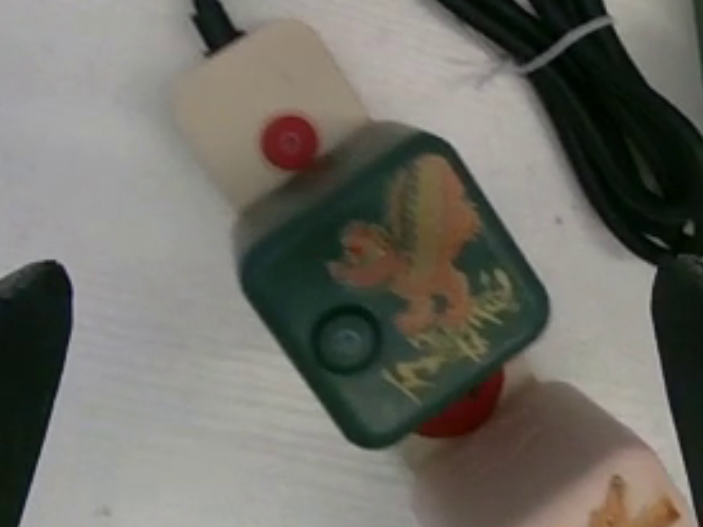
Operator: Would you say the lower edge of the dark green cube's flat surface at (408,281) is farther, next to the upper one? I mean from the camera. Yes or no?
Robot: Yes
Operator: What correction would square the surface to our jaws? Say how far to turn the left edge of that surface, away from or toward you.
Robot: Turn it 11 degrees away from me
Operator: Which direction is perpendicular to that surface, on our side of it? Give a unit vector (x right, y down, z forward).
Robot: [0.14, 0.21, -0.97]
